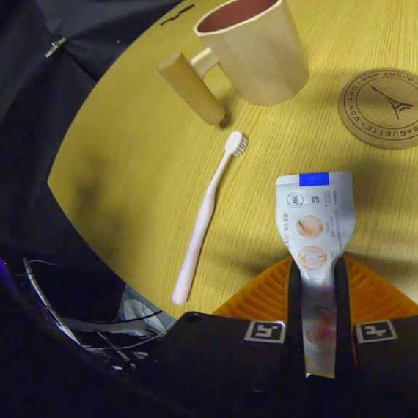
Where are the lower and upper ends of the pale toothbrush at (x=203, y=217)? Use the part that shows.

(x=179, y=305) and (x=239, y=131)

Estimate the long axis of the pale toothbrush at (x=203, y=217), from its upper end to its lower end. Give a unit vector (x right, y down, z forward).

[-0.33, 0.94, 0.08]

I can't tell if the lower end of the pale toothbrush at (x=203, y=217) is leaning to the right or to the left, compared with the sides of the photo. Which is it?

Left

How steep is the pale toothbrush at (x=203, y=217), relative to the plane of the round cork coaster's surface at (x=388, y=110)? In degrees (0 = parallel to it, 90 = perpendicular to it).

0°

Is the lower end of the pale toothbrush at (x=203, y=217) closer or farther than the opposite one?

Farther

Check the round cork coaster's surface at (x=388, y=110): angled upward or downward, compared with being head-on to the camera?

Up

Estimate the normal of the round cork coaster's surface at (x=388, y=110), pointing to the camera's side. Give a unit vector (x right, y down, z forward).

[-0.61, -0.15, -0.78]

